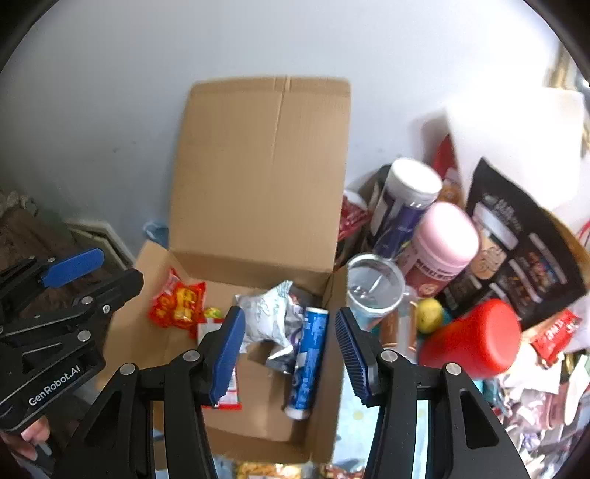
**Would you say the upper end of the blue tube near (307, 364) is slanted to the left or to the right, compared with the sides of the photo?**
right

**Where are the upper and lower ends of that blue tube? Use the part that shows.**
(318, 307) and (295, 420)

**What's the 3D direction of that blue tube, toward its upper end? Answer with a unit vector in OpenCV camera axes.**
x=0.16, y=-0.95, z=0.25

